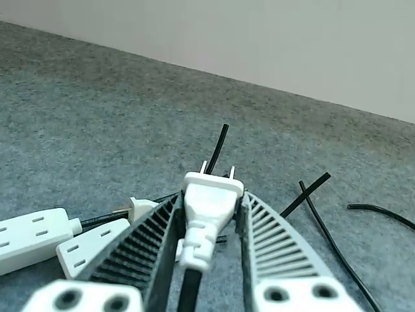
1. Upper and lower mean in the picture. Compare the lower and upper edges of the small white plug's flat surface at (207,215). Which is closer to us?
The lower edge.
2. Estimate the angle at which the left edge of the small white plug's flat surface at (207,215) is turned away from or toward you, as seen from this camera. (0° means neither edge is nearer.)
2 degrees toward me.
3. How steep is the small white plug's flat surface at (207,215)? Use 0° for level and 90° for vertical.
13 degrees.
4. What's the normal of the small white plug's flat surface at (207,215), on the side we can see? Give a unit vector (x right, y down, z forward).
[0.02, -0.63, -0.78]
